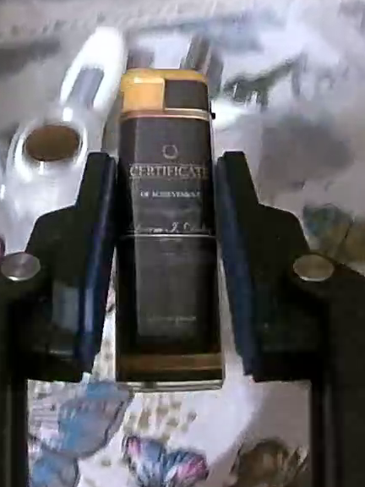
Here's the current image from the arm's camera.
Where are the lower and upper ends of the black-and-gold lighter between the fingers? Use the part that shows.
column 175, row 390 and column 159, row 67
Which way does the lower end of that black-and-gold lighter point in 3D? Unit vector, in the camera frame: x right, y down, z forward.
x=0.06, y=0.97, z=-0.22
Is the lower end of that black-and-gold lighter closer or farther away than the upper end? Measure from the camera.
Closer
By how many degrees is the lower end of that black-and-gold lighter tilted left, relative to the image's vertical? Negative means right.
-3
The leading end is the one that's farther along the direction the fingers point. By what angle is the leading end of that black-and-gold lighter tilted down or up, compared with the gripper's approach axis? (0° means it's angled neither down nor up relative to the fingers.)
39° up
